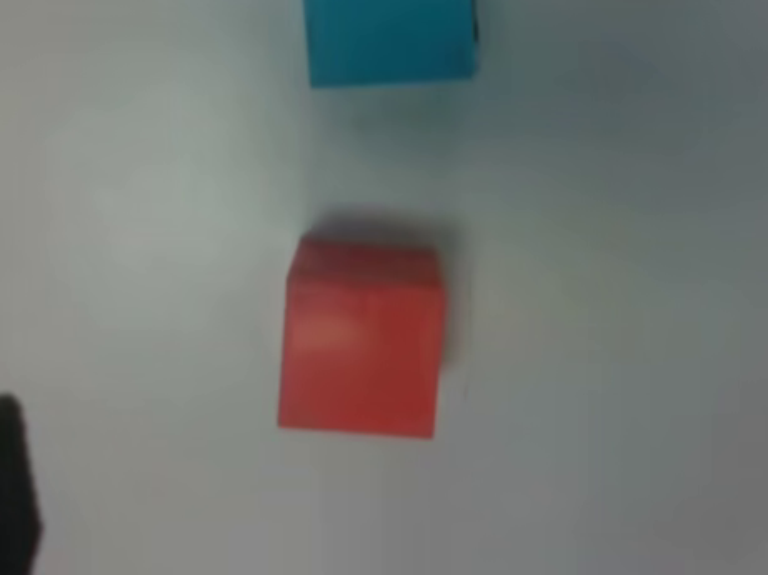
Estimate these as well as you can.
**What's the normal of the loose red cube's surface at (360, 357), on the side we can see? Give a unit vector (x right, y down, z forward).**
[0.03, 0.31, -0.95]

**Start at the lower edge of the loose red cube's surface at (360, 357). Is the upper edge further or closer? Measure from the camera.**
Closer

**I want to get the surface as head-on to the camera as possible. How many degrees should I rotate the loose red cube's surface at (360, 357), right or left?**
Turn it left by 1 degree

